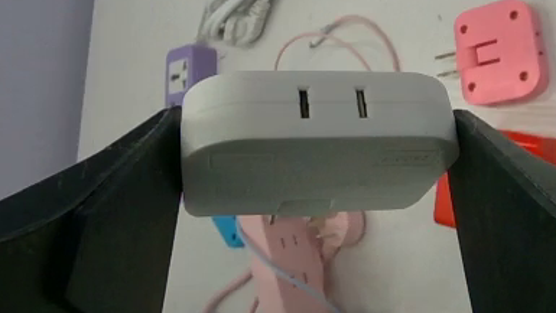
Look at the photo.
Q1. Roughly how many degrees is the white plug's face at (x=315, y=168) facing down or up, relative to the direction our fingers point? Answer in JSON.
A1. {"direction": "down", "degrees": 6}

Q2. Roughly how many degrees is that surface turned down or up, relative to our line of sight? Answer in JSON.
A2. {"direction": "down", "degrees": 67}

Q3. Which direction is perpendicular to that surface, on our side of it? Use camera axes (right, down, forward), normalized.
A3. [0.06, 0.91, -0.41]

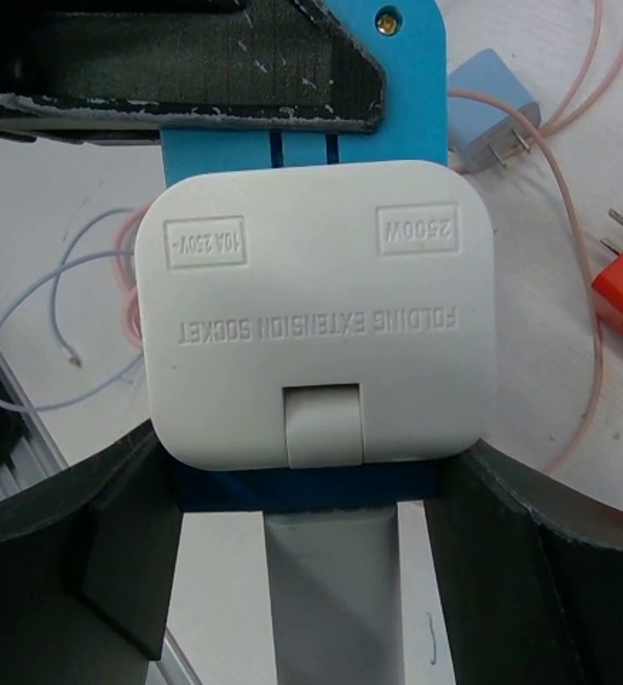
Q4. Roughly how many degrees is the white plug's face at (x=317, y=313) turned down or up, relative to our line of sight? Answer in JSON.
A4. {"direction": "none", "degrees": 0}

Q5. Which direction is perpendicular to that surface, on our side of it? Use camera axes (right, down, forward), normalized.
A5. [0.00, 0.05, -1.00]

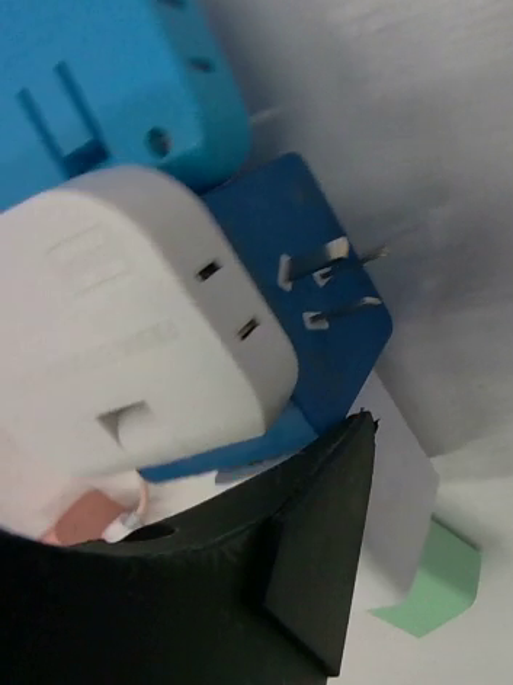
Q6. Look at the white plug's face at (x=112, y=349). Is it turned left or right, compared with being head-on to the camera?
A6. Left.

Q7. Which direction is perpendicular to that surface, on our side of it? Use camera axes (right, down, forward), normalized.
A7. [-0.45, 0.45, -0.77]

